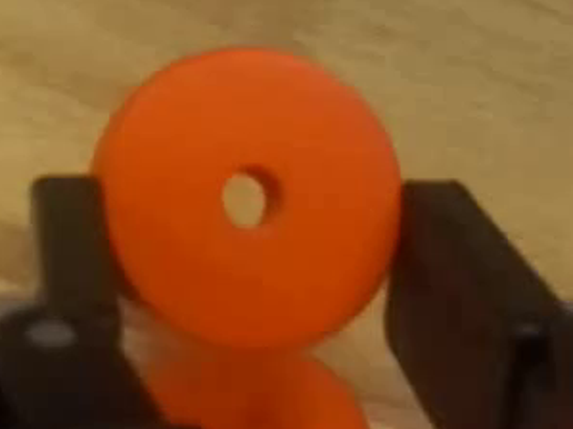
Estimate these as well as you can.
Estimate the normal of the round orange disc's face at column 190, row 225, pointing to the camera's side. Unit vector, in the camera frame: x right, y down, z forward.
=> [0.18, -0.11, -0.98]
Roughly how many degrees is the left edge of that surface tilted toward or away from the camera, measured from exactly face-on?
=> 7 degrees toward
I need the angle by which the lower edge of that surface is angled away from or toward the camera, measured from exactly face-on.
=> 6 degrees toward
